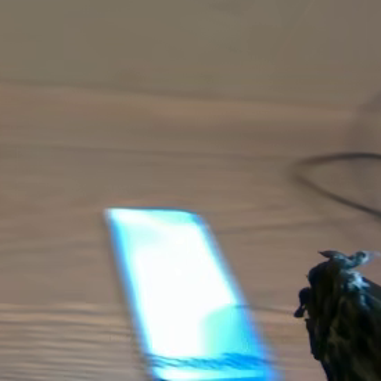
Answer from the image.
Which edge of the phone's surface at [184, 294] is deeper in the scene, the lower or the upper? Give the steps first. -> Normal (right, down, forward): x=0.25, y=-0.76, z=-0.61
Result: Upper.
